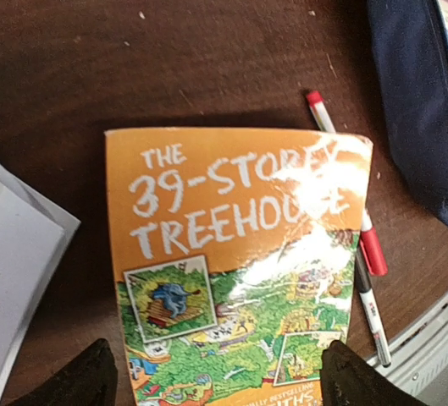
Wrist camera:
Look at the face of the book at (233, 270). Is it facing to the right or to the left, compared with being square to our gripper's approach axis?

Right.

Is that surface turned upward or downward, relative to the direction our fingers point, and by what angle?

Up by 19°.

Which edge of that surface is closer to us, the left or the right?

Left.

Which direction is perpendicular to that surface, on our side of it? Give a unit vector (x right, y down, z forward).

(0.28, 0.07, -0.96)

